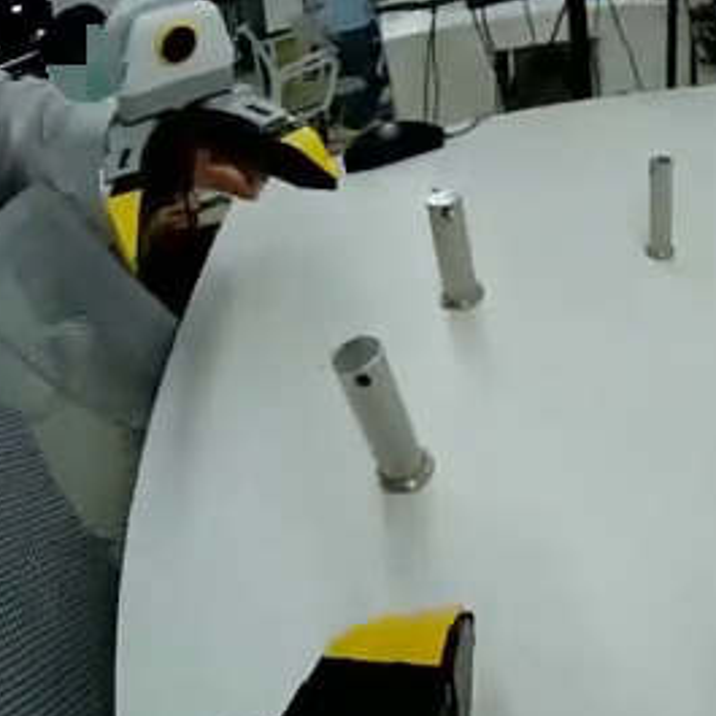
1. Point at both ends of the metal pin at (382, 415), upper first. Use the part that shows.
(351, 339) and (415, 491)
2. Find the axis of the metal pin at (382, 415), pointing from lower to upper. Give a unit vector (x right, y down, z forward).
x=-0.31, y=-0.76, z=-0.57
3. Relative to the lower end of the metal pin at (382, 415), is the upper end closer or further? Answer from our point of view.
closer
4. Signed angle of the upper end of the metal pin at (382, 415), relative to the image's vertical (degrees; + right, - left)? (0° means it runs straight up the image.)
-23
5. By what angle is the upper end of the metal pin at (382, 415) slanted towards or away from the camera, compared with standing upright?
towards the camera by 1°
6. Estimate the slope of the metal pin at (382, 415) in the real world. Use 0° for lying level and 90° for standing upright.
89°
